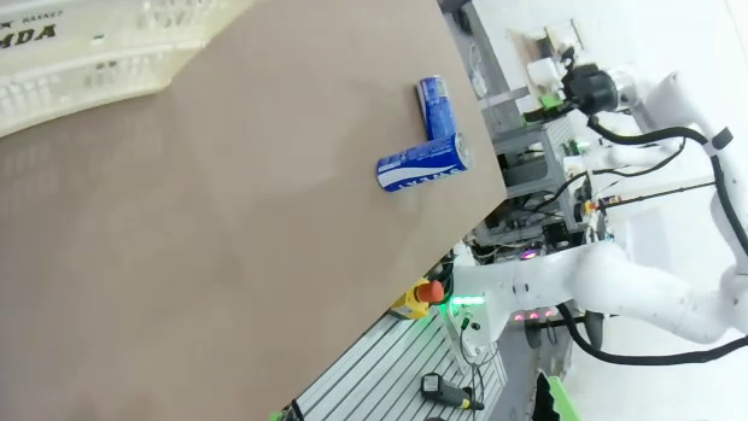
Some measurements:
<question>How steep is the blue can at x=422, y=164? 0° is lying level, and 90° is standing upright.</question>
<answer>89 deg</answer>
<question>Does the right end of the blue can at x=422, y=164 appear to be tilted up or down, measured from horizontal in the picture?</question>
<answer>up</answer>
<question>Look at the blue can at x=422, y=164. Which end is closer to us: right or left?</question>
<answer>right</answer>
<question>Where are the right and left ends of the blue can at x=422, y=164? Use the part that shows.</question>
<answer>x=468, y=151 and x=377, y=179</answer>
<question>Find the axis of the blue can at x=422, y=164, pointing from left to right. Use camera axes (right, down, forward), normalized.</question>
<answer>(0.78, -0.22, -0.58)</answer>
